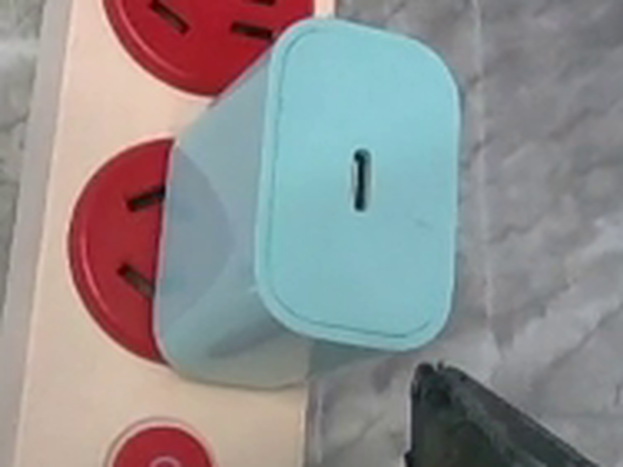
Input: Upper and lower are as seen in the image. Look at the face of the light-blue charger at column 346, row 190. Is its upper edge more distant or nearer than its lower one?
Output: More distant
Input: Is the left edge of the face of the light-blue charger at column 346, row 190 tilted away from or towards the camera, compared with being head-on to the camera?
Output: Towards
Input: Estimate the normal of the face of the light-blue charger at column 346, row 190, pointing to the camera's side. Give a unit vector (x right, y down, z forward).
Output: x=0.25, y=-0.23, z=-0.94
